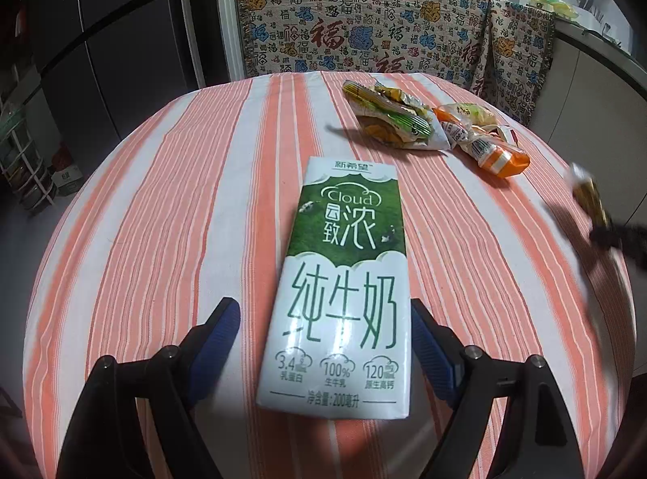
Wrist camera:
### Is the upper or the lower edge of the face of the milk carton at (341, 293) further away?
Upper.

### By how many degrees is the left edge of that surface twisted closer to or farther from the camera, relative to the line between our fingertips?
Closer by 1°.

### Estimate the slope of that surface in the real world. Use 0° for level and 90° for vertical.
2°.

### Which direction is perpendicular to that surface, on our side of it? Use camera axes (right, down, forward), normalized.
[0.04, -0.58, -0.81]

